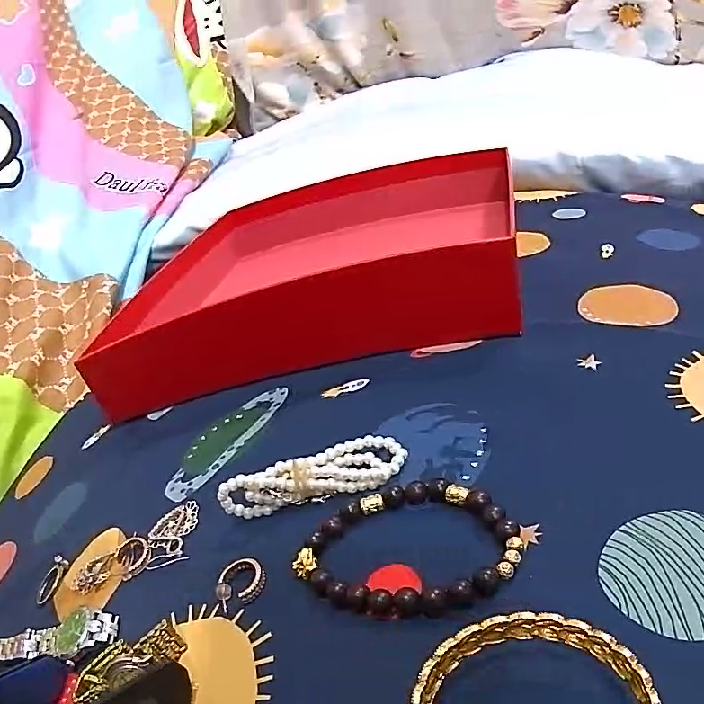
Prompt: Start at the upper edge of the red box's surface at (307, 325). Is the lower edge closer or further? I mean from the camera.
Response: further

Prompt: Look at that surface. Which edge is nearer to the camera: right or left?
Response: right

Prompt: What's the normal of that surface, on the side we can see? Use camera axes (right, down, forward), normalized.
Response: x=-0.17, y=0.55, z=-0.82

